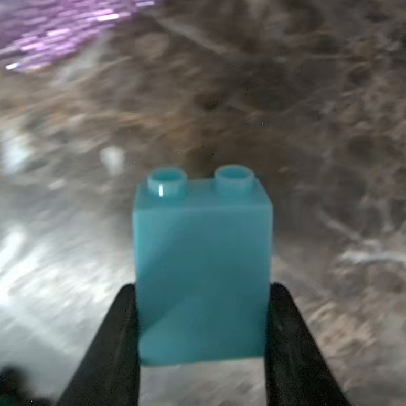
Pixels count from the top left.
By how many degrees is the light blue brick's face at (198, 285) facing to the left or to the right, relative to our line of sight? right by 4°
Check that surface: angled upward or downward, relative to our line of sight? down
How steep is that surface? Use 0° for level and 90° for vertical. 2°
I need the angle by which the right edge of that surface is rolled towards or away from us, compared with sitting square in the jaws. away by 3°
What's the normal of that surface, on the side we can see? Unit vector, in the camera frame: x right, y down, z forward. (0.07, 0.43, -0.90)
